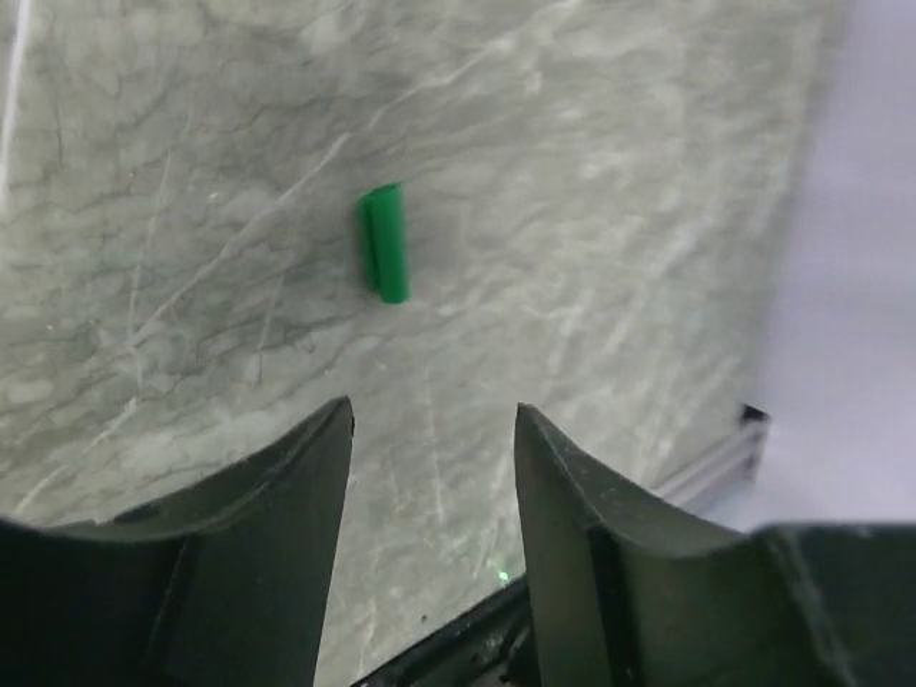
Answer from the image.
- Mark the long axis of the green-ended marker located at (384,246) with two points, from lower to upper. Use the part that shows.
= (392,303) and (375,186)
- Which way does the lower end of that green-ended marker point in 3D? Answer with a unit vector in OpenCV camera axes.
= x=0.08, y=0.88, z=0.46
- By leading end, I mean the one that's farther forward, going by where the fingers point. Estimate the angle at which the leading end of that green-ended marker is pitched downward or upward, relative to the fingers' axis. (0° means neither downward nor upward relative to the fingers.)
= 67 degrees upward
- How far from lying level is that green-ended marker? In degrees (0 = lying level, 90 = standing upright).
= 2 degrees
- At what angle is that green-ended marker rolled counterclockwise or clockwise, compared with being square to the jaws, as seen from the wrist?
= 5 degrees counterclockwise
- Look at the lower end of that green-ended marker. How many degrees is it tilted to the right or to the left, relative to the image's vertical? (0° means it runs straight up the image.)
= 8 degrees to the right
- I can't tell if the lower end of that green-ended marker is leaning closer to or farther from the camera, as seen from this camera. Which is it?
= farther from the camera
